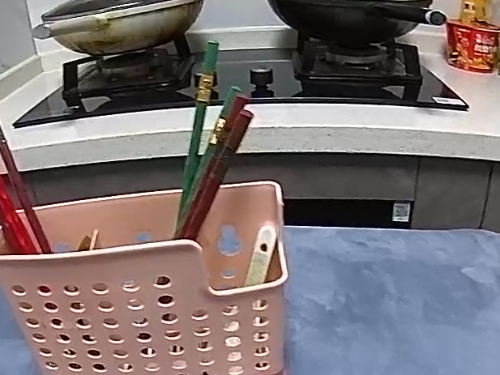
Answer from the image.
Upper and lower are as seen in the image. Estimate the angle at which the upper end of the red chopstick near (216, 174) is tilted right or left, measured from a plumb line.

Right by 26 deg.

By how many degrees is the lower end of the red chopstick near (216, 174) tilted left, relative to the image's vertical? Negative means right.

25

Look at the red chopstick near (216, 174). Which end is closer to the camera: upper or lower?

Upper.

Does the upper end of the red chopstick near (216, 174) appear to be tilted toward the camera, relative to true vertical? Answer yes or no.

Yes.

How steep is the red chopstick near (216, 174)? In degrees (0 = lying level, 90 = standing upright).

62 deg.

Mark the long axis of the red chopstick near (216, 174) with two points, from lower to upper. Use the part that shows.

(186, 238) and (247, 109)

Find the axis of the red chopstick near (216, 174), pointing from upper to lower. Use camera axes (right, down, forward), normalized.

x=-0.40, y=0.74, z=0.54

